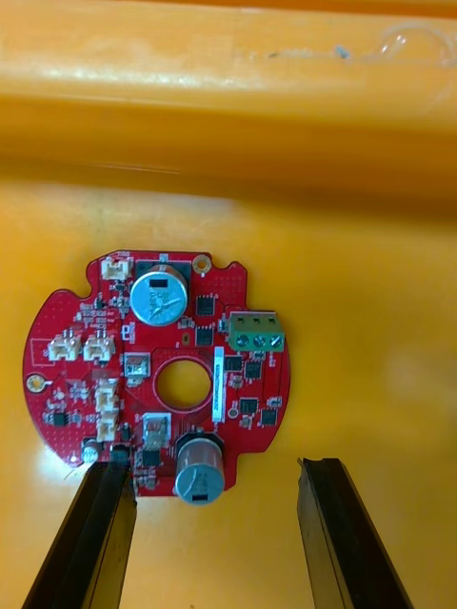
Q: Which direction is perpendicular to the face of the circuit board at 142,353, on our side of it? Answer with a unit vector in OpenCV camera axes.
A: x=0.04, y=0.22, z=-0.97
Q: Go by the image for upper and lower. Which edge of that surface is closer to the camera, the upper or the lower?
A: the upper edge
